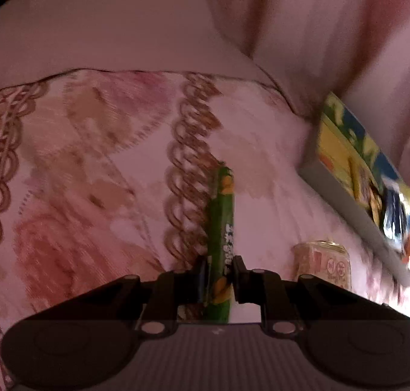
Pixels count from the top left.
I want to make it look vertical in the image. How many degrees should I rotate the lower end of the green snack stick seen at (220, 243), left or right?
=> Turn it 3° right.
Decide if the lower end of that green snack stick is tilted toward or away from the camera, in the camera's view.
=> Toward.
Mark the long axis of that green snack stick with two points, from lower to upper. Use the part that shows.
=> (216, 322) and (224, 163)
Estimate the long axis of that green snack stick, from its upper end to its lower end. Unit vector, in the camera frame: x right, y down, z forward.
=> x=-0.08, y=0.87, z=-0.49
